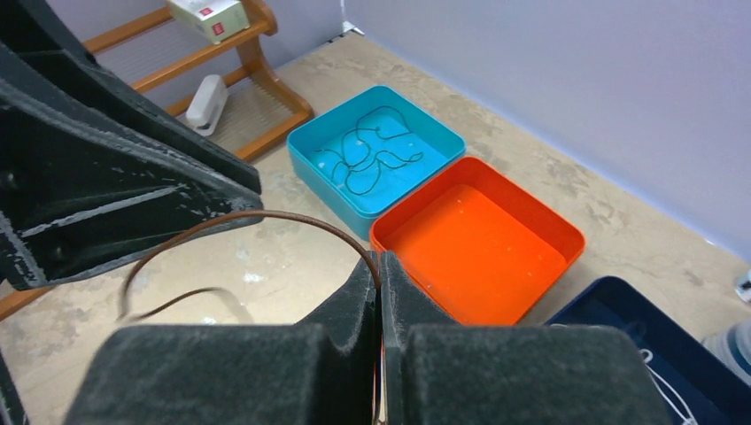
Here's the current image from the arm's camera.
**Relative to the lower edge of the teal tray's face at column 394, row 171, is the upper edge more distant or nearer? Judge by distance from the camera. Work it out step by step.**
Normal (right, down, forward): [-0.03, -0.57, -0.82]
Result: More distant.

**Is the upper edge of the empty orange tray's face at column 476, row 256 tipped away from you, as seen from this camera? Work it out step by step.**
Normal (right, down, forward): [-0.03, -0.57, -0.82]
Result: Yes.

